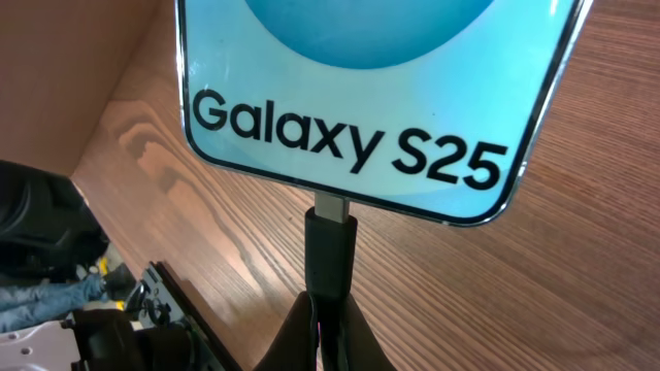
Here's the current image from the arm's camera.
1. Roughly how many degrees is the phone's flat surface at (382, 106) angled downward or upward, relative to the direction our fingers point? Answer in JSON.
{"direction": "up", "degrees": 2}
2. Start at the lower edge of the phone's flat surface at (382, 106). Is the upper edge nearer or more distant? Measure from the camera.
nearer
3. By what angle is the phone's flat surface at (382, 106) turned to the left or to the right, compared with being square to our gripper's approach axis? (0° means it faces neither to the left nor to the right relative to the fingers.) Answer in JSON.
{"direction": "left", "degrees": 15}
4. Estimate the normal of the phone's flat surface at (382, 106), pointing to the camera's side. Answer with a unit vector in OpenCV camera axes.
x=-0.26, y=0.37, z=-0.89
